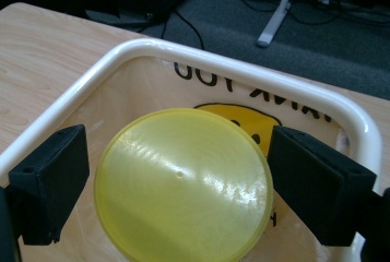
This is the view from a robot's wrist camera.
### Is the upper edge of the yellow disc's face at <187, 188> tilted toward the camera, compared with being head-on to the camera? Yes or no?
No

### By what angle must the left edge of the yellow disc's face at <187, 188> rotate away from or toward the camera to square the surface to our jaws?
Turn it 5 degrees toward the camera

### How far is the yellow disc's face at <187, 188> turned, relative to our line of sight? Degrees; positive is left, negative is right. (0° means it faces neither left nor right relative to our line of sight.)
-1

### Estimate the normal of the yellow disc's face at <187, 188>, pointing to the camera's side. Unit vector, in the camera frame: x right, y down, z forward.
[0.05, -0.54, -0.84]

